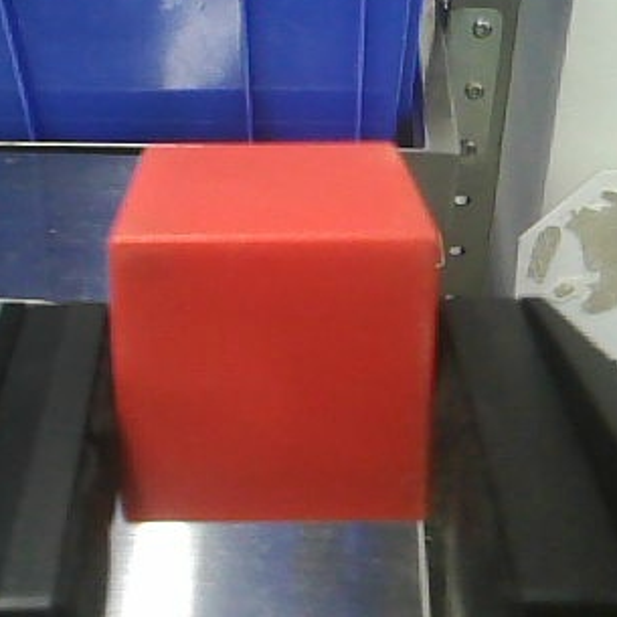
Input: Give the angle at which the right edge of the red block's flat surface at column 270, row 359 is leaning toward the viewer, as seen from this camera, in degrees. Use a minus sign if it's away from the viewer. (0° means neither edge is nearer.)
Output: -2
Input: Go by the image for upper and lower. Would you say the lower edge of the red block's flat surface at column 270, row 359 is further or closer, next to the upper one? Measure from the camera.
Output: further
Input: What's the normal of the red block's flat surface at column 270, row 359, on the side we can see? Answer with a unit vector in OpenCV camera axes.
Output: x=0.06, y=0.45, z=-0.89
